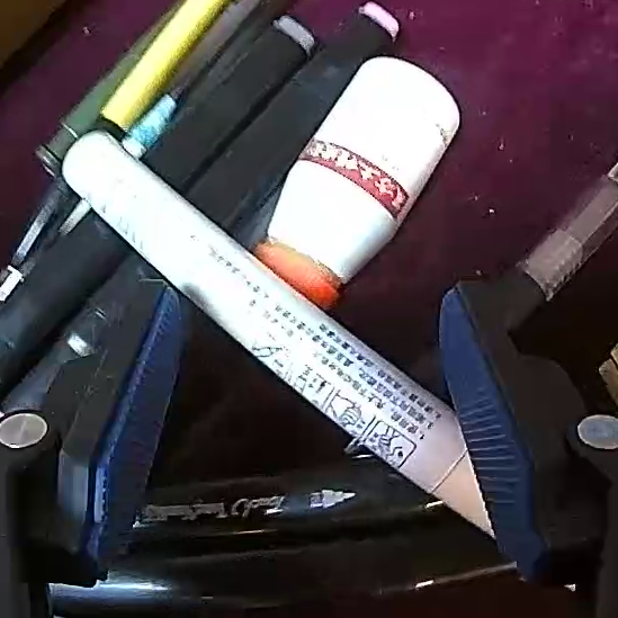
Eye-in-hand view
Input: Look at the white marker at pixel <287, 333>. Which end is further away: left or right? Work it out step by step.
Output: Ends: right <511, 506>; left <76, 142>
Axis, left to right (right, down, forward): x=0.75, y=0.62, z=-0.24
Result: The left end
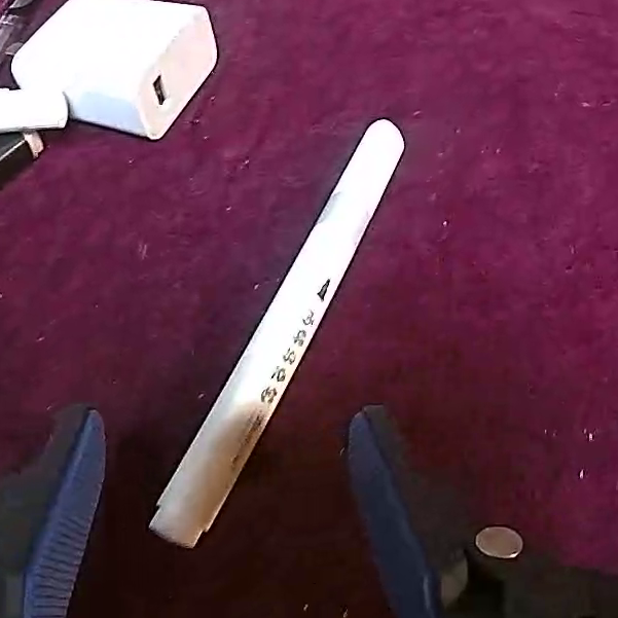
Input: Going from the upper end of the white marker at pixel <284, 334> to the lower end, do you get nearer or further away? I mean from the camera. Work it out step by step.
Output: Ends: lower <167, 541>; upper <393, 122>
Axis, upper to lower (right, down, forward): x=-0.43, y=0.81, z=-0.40
Result: Nearer
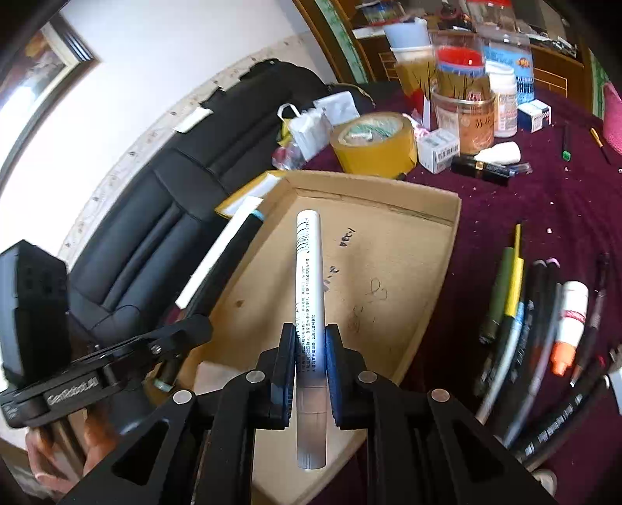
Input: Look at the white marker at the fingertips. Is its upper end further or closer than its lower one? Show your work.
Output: Ends: upper <307, 210>; lower <312, 469>
Axis, lower to upper (right, down, forward): x=-0.02, y=-0.87, z=0.50
Result: Further
